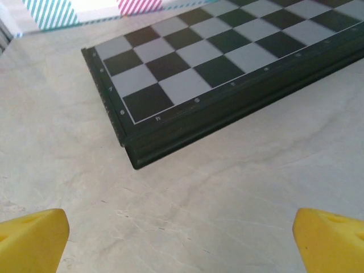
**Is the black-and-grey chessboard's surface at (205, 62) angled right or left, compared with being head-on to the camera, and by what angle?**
Left by 4 deg

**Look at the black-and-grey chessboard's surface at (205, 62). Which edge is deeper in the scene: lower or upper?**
Upper

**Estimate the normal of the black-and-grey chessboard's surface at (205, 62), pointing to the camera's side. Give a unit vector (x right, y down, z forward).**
[-0.11, -0.60, -0.79]

